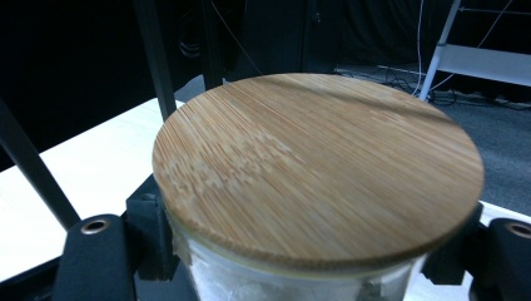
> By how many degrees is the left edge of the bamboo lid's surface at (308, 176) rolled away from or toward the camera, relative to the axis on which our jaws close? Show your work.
Normal (right, down, forward): x=-0.01, y=-0.77, z=-0.63
Line between the fingertips: x=1.00, y=0.01, z=0.01
Result: Away by 1°
